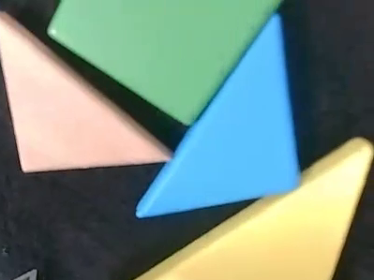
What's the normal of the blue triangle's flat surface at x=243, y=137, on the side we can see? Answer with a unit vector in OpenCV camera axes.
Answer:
[0.02, 0.22, -0.97]
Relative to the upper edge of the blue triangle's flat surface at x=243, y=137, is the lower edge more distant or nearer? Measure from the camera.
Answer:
More distant.
